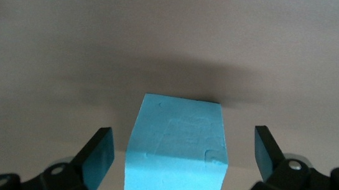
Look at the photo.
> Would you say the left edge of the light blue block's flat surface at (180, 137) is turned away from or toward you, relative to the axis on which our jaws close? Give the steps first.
Normal (right, down, forward): (0.11, -0.79, -0.60)
Line between the fingertips: (0.99, 0.00, -0.12)
Result: toward me
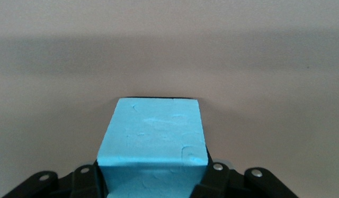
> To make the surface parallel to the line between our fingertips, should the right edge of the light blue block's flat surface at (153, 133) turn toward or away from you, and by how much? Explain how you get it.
Normal (right, down, forward): (0.05, -0.83, -0.55)
Line between the fingertips: (1.00, -0.01, 0.00)
Result: turn it toward me by 3 degrees
